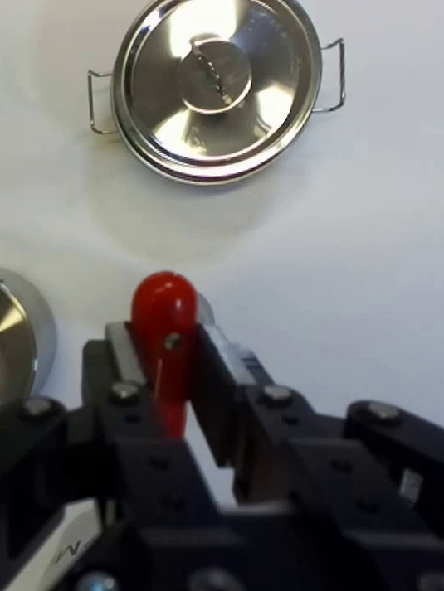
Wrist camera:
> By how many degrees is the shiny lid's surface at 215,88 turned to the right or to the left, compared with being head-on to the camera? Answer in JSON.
{"direction": "right", "degrees": 1}
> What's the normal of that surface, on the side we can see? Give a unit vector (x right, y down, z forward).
(0.03, 0.10, -0.99)
